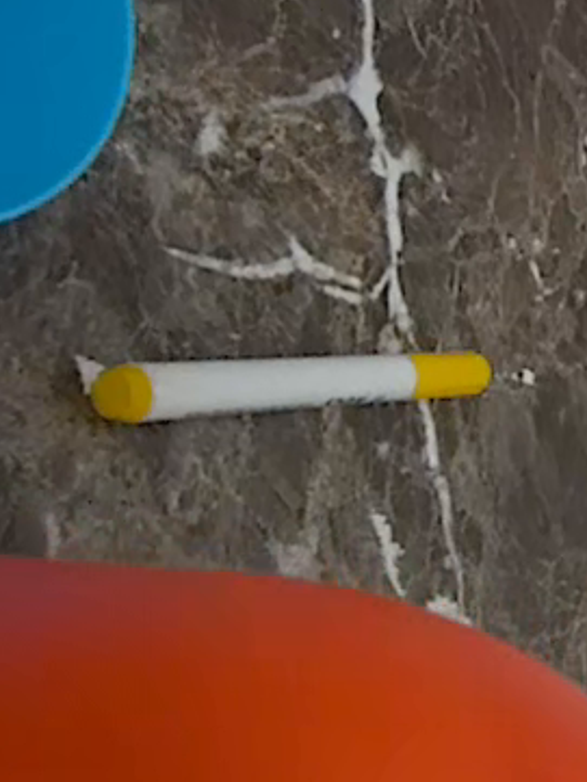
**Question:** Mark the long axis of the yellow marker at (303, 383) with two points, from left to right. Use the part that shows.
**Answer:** (89, 395) and (490, 371)

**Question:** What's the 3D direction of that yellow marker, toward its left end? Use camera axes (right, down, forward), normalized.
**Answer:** (-0.70, 0.05, -0.71)

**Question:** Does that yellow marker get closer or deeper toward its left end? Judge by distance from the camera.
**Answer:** Closer

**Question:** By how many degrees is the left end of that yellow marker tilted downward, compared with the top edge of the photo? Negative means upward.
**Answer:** 3

